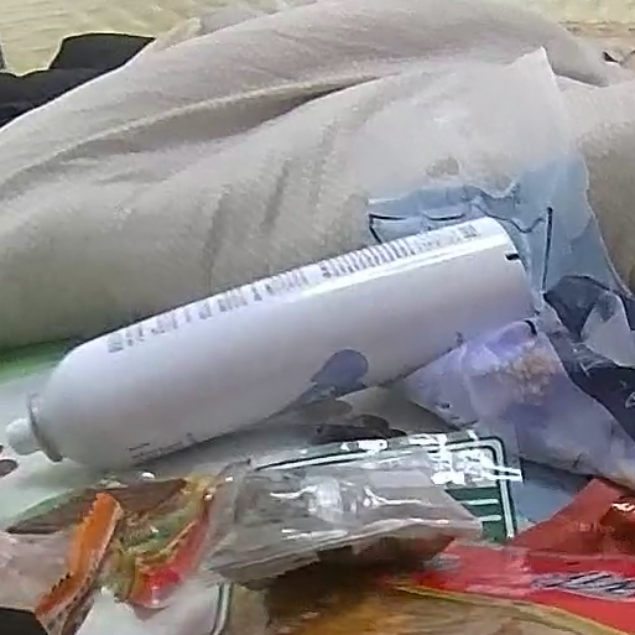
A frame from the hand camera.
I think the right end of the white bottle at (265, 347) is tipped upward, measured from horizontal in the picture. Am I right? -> Yes
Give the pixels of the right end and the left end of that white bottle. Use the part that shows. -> (526, 269) and (9, 444)
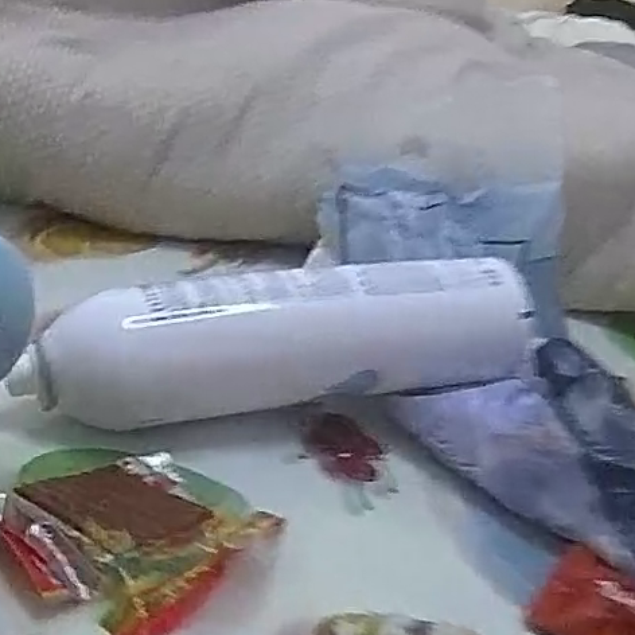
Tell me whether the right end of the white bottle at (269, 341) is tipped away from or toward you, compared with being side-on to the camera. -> Away
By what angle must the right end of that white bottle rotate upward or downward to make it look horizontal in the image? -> Turn it 7 deg down
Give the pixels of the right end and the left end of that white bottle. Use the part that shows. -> (534, 317) and (5, 378)
